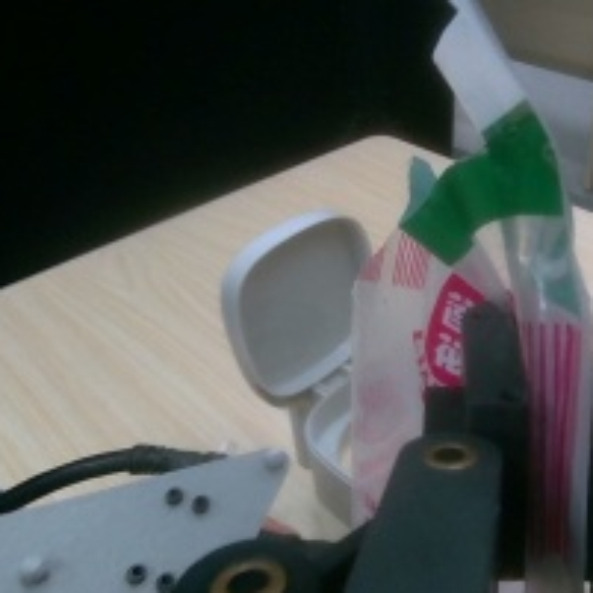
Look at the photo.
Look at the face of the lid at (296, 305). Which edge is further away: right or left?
Right

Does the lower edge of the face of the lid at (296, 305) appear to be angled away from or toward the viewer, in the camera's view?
Away

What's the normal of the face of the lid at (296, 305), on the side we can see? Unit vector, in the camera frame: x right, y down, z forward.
(0.68, 0.37, -0.63)

